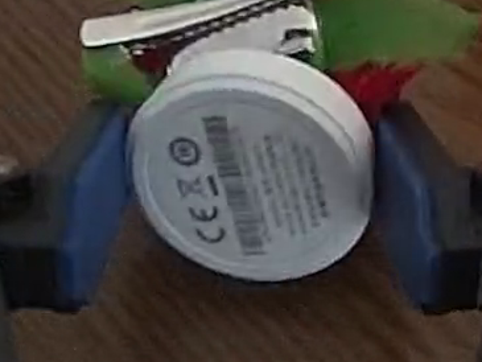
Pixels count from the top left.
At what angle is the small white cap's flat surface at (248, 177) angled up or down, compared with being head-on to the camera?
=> 40 deg down
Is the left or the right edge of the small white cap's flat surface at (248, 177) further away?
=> Left
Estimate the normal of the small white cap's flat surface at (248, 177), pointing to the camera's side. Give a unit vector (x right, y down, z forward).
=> x=-0.24, y=0.62, z=-0.74
